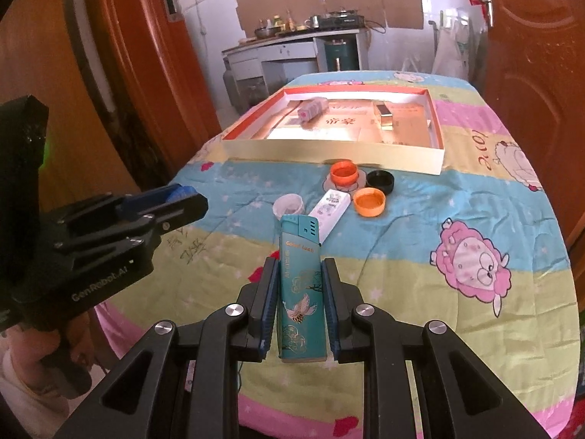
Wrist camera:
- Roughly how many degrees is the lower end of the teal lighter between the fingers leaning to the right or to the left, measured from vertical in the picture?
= Right by 3 degrees
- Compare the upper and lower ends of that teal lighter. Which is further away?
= Upper
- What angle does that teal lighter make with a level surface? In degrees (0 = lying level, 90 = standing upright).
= 11 degrees
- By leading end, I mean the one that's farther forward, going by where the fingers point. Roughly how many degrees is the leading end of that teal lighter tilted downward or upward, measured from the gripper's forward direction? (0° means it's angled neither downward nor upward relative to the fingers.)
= Up by 38 degrees
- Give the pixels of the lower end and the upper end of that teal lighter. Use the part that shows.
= column 304, row 362 and column 297, row 213
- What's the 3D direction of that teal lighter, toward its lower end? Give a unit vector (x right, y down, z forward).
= (0.02, 0.84, -0.54)
